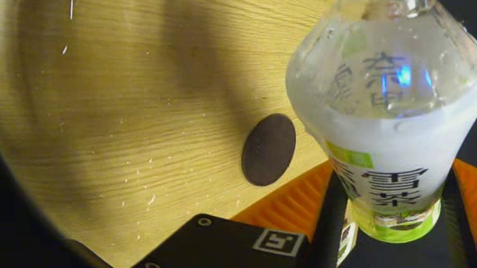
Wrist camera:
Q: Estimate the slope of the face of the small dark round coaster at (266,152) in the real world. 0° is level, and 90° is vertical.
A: 1°
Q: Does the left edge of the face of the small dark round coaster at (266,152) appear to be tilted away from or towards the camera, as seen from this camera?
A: Towards the camera
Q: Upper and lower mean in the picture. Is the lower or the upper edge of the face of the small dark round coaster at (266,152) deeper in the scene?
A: The lower edge
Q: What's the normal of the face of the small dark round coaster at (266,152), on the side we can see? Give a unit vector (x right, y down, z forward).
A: [0.72, 0.26, -0.64]
